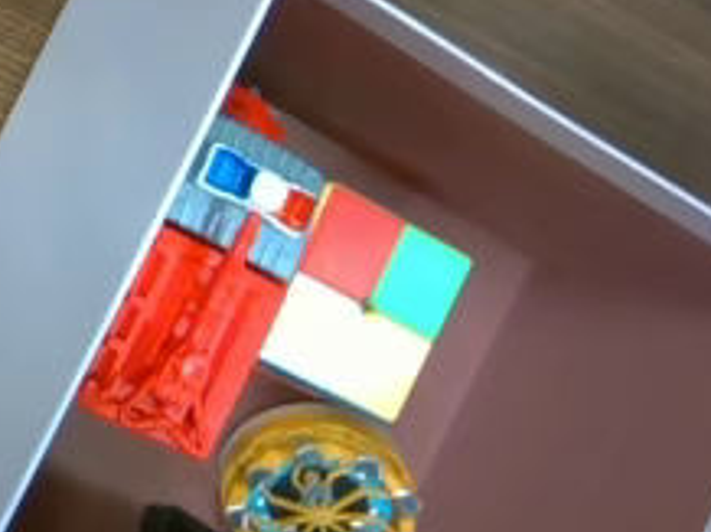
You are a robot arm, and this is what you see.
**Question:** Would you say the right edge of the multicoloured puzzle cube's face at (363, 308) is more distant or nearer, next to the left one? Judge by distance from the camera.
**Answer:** more distant

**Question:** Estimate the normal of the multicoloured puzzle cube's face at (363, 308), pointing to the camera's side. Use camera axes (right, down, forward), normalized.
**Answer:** (0.65, 0.19, -0.74)

